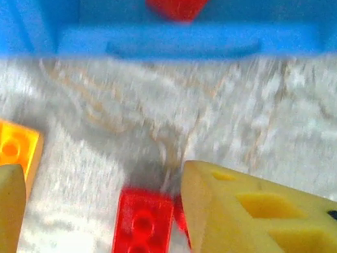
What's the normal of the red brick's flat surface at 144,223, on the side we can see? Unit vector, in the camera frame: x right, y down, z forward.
[-0.02, 0.08, -1.00]

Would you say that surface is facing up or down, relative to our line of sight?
Down.

